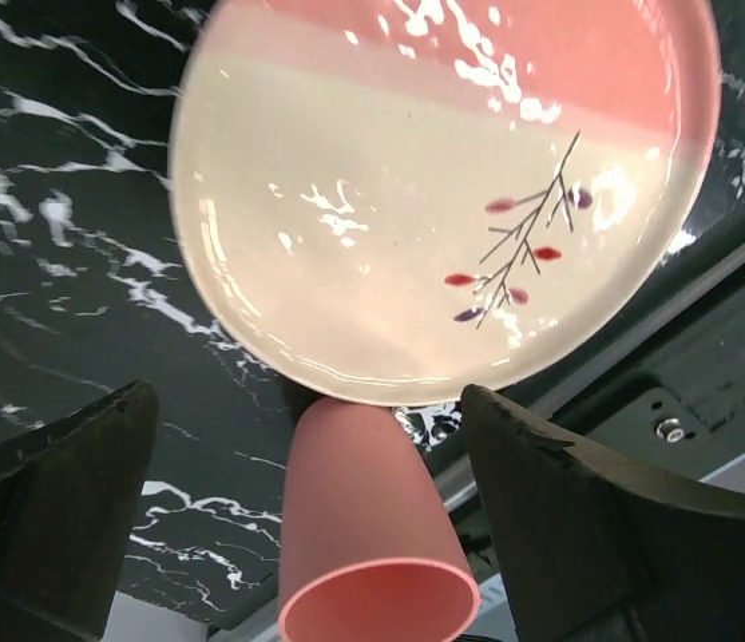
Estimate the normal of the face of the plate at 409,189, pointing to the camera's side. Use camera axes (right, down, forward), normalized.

[0.15, 0.52, -0.84]

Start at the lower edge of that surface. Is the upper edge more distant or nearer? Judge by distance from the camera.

nearer

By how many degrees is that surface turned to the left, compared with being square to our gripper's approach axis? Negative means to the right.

-4

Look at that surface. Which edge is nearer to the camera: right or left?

left

